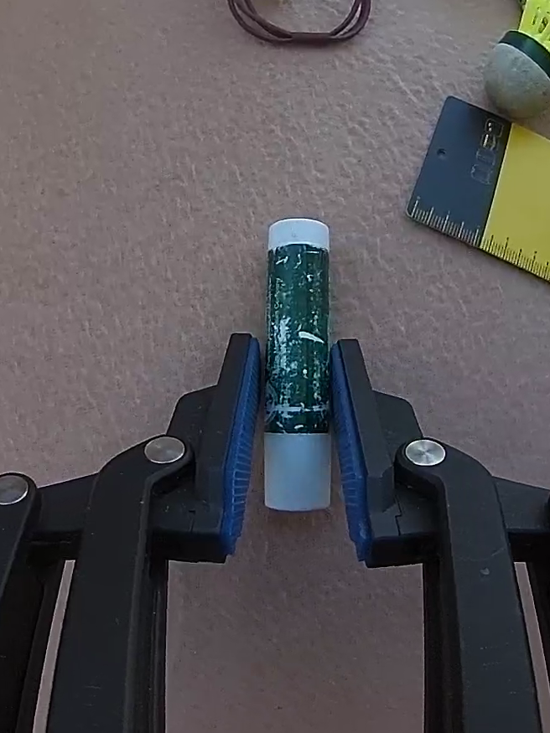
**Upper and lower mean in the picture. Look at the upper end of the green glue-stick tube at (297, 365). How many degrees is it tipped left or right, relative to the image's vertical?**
0 degrees

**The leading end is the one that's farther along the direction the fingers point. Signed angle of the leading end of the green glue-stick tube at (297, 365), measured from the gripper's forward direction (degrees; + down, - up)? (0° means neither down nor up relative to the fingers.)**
-52

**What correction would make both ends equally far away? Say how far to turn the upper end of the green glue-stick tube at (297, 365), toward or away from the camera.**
turn it 6 degrees toward the camera

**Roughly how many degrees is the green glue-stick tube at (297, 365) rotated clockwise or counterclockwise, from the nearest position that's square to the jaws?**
0 degrees

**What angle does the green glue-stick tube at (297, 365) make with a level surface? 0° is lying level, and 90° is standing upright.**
0 degrees

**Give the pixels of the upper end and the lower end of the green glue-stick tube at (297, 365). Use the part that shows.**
(297, 219) and (297, 510)

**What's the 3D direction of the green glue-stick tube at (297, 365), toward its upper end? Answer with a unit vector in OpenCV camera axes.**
x=0.01, y=-0.99, z=0.10

